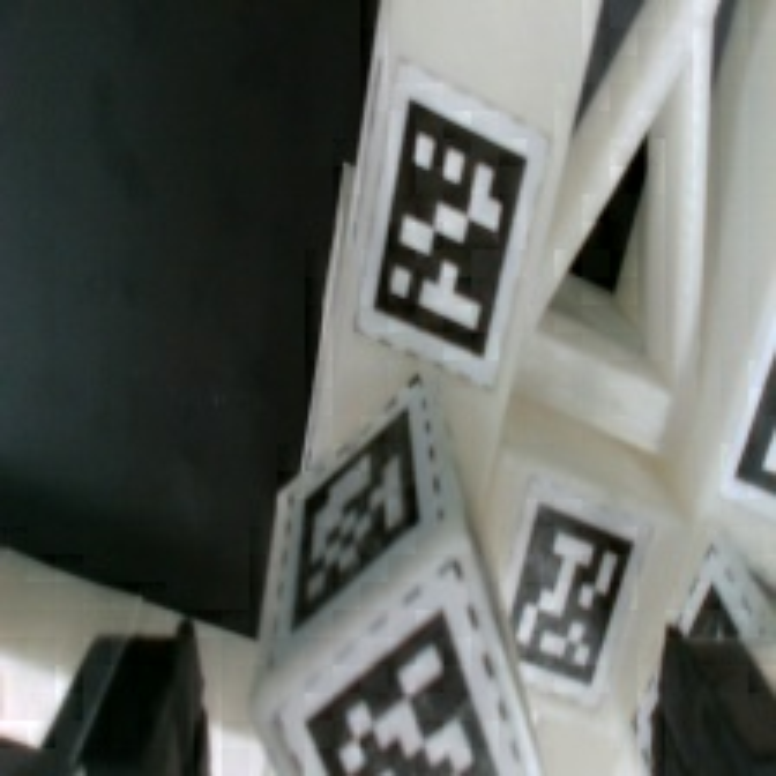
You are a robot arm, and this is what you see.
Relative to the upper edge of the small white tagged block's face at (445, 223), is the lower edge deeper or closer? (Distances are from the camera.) Deeper.
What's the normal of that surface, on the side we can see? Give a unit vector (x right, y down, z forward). (0.05, 0.39, -0.92)
